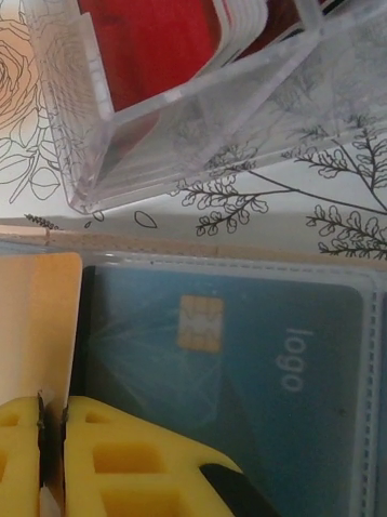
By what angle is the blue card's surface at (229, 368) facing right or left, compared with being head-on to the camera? 10 deg left.
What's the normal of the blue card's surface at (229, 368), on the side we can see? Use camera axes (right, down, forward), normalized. (-0.25, -0.12, -0.96)
